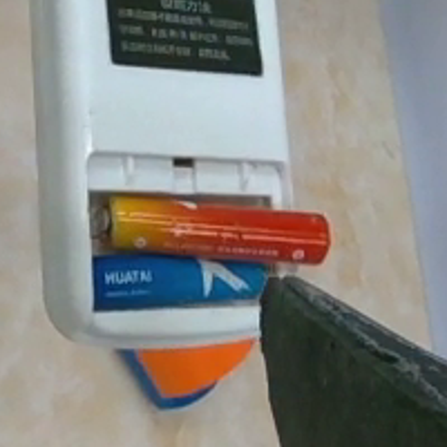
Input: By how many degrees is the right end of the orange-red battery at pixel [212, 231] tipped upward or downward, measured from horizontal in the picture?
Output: Downward by 5°
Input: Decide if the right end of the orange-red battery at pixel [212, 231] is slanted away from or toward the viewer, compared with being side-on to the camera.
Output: Away from the viewer
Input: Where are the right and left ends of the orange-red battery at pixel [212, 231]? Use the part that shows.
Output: [329, 241] and [99, 221]
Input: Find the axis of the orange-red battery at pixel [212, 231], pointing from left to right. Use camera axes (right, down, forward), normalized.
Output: [0.89, 0.07, 0.45]
